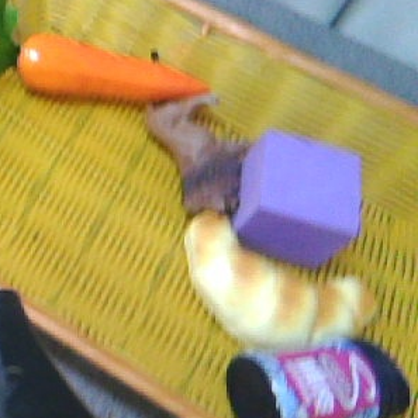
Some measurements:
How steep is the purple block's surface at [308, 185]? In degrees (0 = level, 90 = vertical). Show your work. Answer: Normal (right, down, forward): (0.34, -0.48, -0.81)
Up: (0.38, -0.51, -0.78)
Result: 3°
